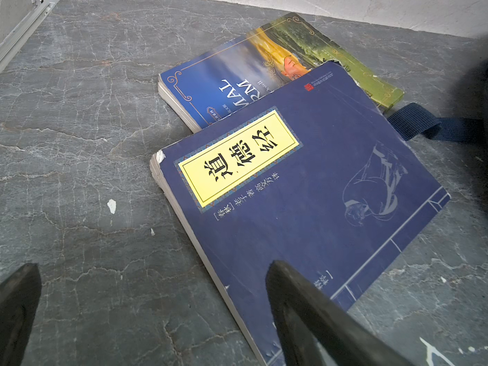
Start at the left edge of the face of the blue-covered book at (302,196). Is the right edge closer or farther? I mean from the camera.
farther
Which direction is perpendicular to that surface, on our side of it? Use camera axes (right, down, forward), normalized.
(0.45, -0.28, -0.85)
